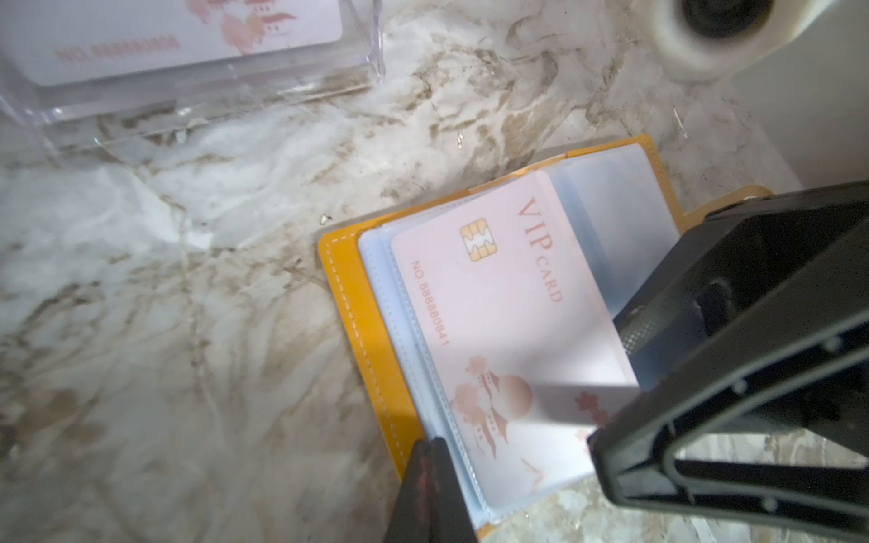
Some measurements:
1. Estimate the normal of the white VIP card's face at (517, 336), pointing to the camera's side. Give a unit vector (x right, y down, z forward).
(-0.08, -0.10, -0.99)
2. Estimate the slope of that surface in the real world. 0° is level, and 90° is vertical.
24 degrees.
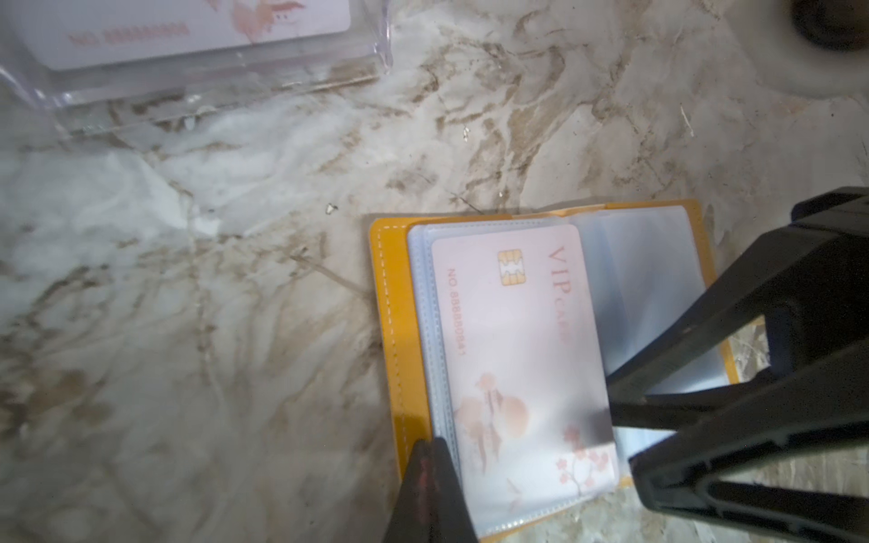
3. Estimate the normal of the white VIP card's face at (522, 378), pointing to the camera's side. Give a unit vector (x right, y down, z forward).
(0.21, -0.15, -0.97)
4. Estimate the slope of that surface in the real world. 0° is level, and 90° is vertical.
8 degrees.
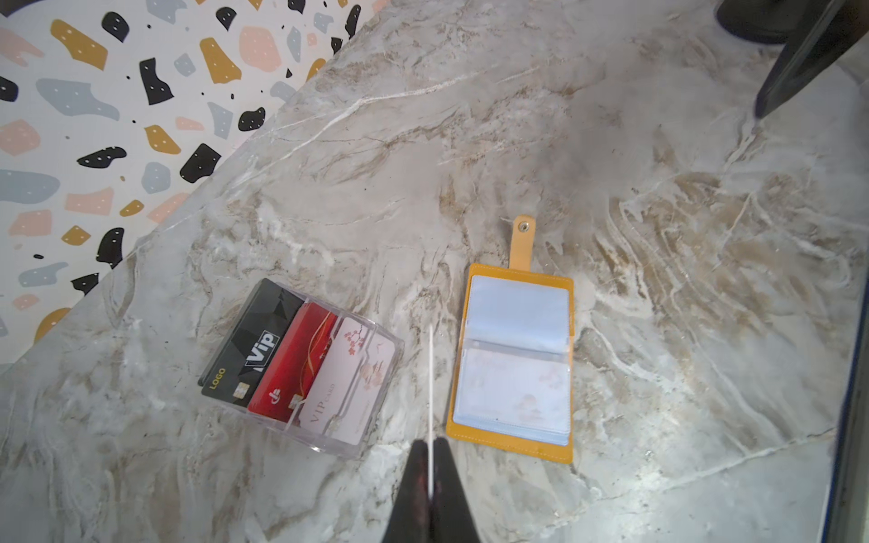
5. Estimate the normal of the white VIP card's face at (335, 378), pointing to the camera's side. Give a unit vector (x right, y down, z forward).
(0.59, -0.13, -0.79)
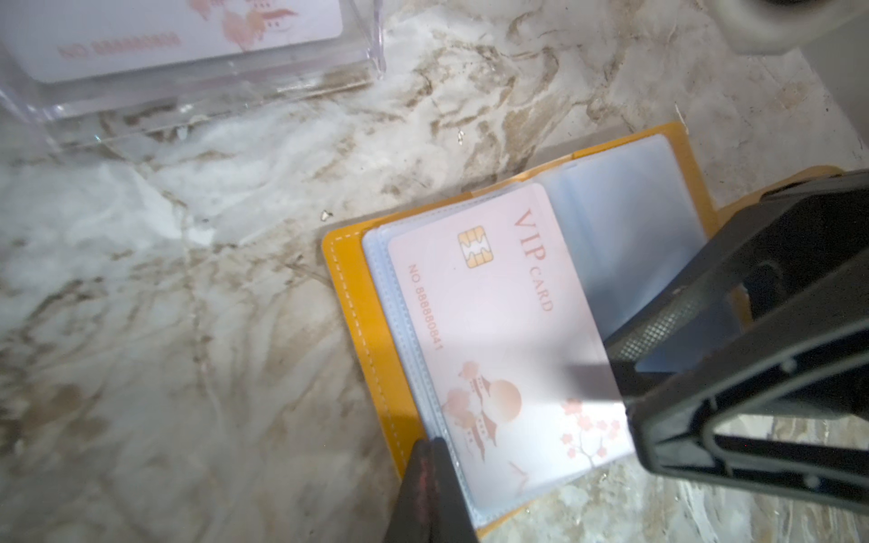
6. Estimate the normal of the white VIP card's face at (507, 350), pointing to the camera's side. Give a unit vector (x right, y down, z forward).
(0.04, -0.10, -0.99)
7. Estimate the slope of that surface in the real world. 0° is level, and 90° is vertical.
18 degrees.
